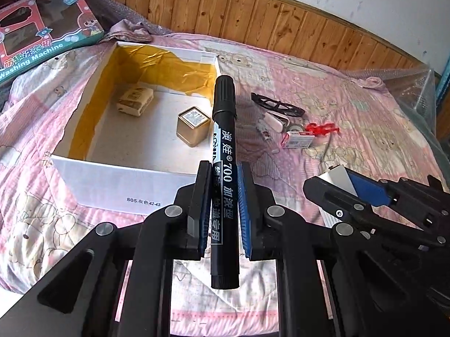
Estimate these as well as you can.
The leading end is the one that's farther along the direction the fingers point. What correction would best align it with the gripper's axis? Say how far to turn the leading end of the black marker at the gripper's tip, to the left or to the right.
0°
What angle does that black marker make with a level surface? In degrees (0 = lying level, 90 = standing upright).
11°
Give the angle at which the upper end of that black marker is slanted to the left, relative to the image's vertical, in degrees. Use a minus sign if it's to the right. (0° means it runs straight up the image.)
1
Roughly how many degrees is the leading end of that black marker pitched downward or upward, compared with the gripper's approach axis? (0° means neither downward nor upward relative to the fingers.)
up by 35°
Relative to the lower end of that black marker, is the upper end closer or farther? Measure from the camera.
farther
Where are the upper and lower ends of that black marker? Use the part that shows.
(223, 75) and (226, 289)
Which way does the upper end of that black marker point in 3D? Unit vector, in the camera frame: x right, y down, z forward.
[-0.01, -0.91, 0.41]
